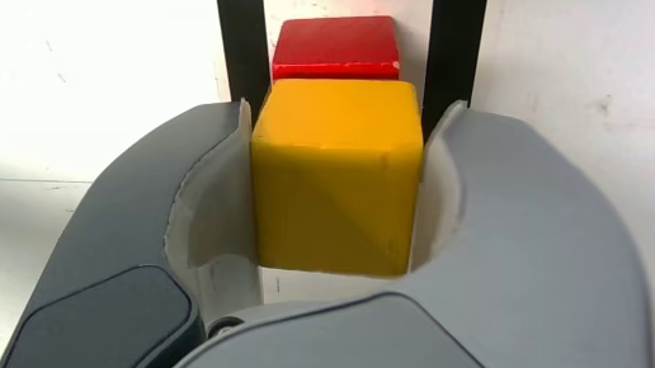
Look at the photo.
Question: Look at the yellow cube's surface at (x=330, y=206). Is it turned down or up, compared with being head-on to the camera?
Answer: down

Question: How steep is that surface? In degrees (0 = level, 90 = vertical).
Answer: 11°

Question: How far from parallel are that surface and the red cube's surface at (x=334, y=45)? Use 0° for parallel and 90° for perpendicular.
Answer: 79°

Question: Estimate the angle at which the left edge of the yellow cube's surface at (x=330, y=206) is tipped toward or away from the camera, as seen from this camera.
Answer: away from the camera by 6°

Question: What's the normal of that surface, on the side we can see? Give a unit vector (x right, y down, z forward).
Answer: x=-0.10, y=0.48, z=-0.87

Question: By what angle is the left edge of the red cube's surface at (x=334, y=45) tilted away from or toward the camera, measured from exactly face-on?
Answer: away from the camera by 5°

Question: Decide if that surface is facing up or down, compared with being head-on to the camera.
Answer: up

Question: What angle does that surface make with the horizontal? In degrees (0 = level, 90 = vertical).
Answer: 89°

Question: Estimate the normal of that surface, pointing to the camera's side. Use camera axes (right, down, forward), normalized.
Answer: x=-0.02, y=-0.77, z=-0.63

